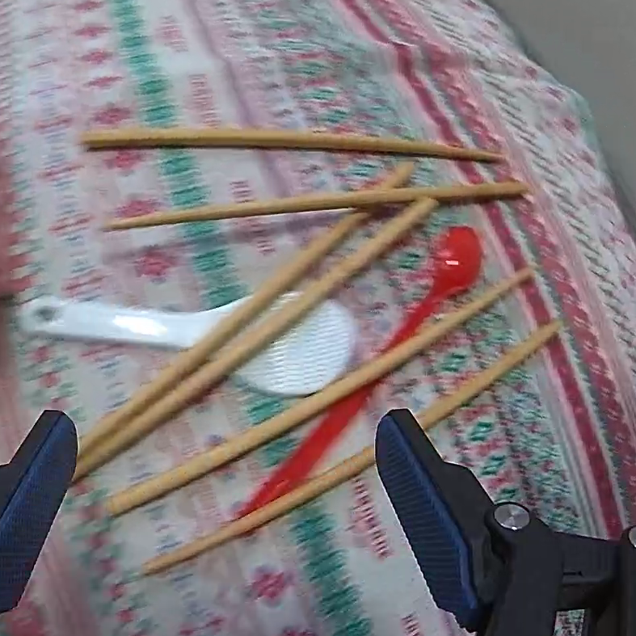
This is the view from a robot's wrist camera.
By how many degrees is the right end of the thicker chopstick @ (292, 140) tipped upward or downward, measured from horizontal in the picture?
2 deg down

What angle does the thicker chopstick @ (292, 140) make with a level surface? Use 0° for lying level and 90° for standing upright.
0 deg

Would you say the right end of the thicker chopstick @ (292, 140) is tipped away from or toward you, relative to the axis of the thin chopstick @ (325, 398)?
toward

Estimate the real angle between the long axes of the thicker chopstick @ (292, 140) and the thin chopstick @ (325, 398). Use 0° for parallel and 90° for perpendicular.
23 deg

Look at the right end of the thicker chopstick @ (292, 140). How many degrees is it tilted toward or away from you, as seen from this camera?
19 deg away

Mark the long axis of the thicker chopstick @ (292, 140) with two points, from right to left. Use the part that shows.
(502, 158) and (80, 140)

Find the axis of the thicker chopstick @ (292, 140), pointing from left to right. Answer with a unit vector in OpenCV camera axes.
(0.95, -0.04, 0.32)

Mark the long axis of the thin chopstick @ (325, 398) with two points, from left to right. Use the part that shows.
(107, 509) and (530, 267)

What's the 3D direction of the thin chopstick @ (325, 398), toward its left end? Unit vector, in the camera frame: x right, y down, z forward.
(-0.82, 0.42, -0.38)

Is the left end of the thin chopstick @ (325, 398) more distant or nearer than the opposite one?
nearer

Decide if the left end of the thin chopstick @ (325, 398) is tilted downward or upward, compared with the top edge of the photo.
down

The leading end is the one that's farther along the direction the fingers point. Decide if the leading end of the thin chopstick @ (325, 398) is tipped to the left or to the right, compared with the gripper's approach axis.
right

